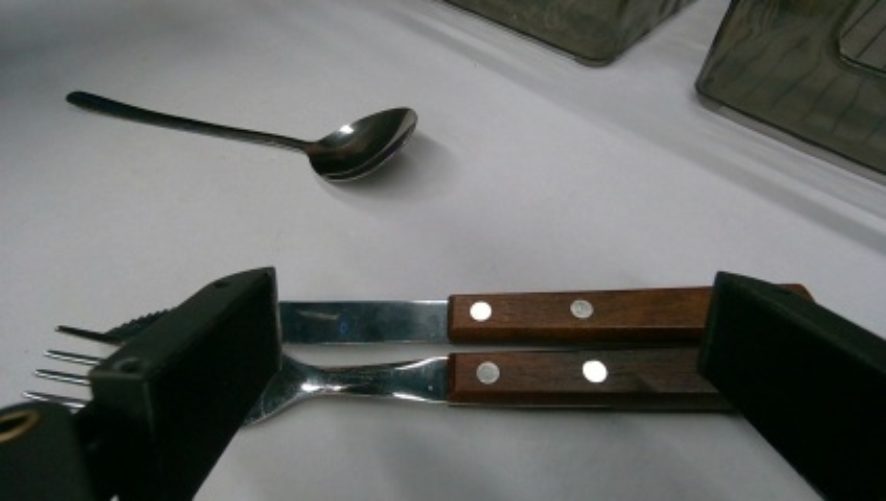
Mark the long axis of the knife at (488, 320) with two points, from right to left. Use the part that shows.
(714, 315) and (280, 324)
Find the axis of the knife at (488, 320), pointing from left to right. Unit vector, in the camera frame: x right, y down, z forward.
(0.99, -0.04, -0.16)
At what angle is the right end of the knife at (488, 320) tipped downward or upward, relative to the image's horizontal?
1 degree up.
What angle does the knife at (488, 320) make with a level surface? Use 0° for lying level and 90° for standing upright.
4 degrees.
